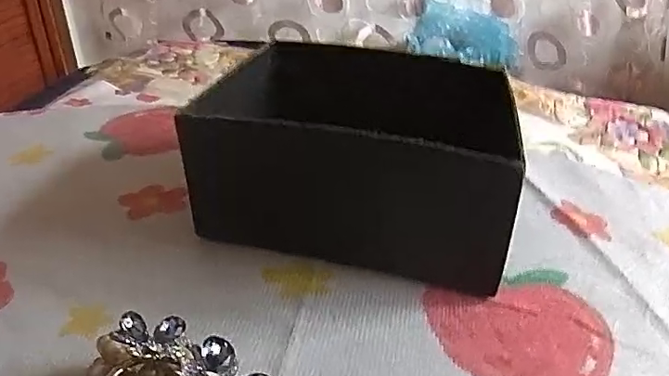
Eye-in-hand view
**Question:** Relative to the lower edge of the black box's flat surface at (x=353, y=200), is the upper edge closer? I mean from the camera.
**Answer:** Yes

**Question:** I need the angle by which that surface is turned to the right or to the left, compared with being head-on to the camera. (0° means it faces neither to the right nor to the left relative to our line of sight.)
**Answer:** 13° left

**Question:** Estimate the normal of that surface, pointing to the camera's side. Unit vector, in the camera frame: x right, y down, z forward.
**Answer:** (-0.22, 0.45, -0.86)

